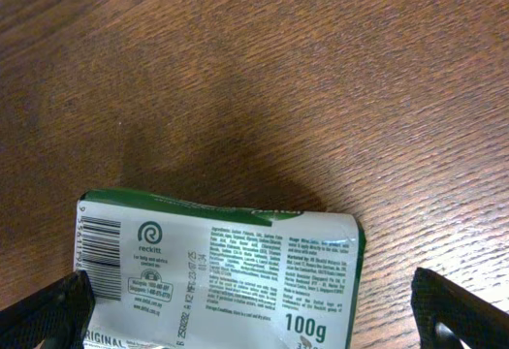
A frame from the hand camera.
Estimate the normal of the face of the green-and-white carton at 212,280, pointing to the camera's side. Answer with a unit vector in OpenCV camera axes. (-0.10, 0.04, -0.99)
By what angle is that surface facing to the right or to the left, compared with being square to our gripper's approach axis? Left by 8 degrees.
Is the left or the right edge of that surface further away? Left.
